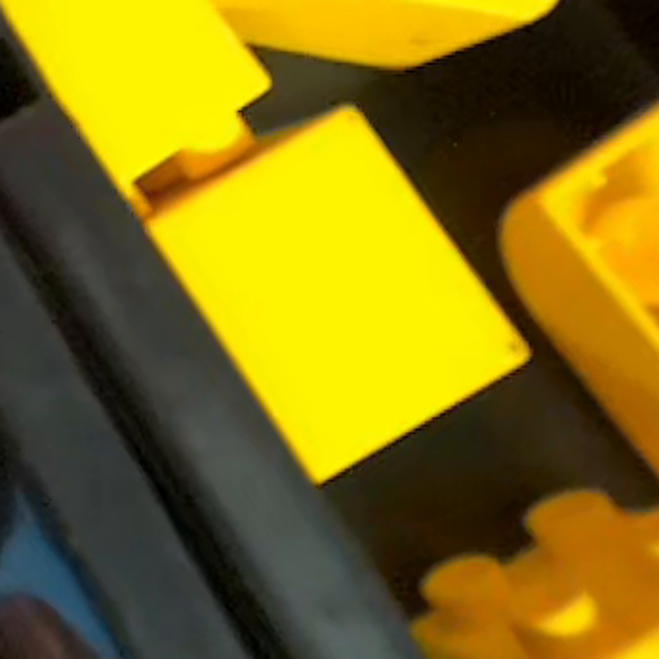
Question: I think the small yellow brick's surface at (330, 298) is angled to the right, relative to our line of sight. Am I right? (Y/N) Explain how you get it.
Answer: Normal (right, down, forward): x=0.45, y=-0.04, z=-0.89
Result: Y

